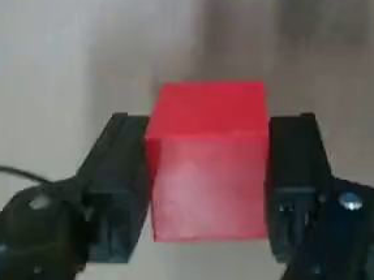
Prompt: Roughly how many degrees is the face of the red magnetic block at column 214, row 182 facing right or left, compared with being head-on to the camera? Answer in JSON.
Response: {"direction": "left", "degrees": 4}

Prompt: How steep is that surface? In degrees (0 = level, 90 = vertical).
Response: 4°

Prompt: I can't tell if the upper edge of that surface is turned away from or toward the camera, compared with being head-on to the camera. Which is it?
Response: toward

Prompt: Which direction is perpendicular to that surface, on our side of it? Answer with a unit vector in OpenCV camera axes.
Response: (-0.11, 0.45, -0.88)

